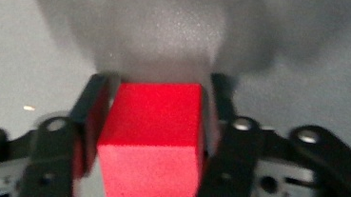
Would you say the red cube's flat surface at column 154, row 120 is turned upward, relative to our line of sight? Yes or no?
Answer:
yes
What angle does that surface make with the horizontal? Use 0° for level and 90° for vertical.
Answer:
85°
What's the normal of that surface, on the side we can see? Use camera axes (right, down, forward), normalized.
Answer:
[-0.02, -0.85, -0.52]
